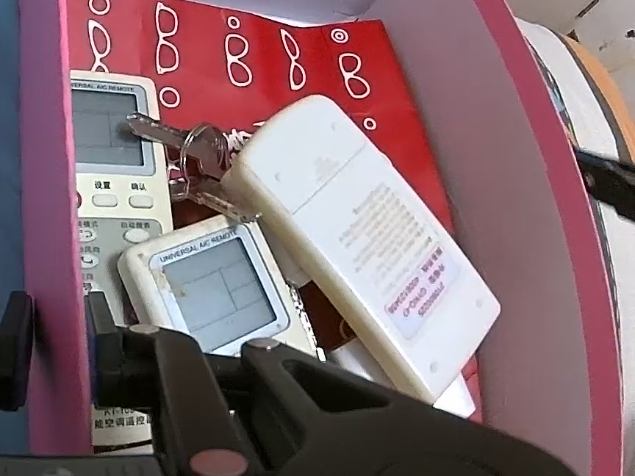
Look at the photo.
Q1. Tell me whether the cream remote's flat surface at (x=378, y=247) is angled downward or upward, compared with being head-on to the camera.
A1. up

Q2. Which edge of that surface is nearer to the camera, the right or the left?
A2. left

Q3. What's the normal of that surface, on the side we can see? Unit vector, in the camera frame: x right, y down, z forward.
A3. [0.41, -0.31, -0.86]

